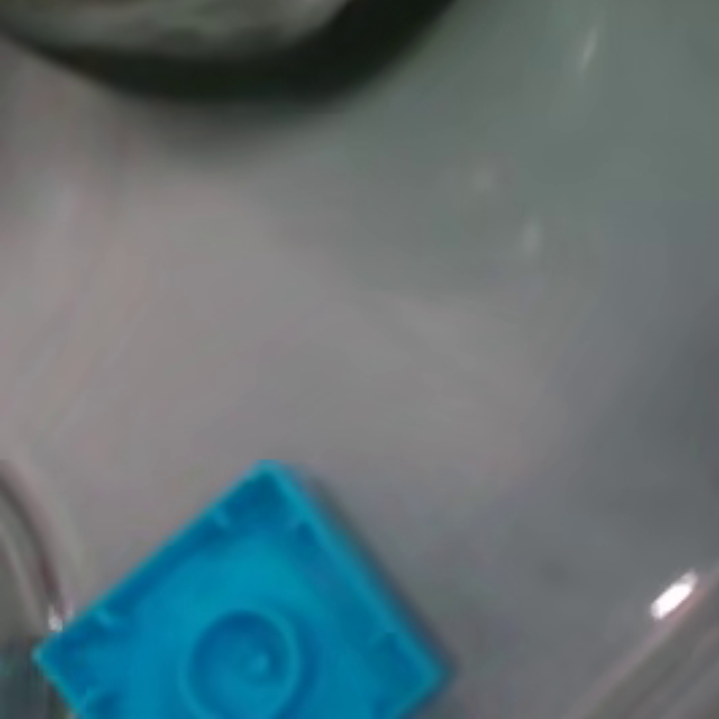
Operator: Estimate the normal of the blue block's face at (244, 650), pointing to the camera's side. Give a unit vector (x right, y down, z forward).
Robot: (-0.25, -0.12, -0.96)
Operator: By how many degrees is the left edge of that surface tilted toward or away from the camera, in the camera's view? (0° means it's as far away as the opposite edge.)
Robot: 18° away
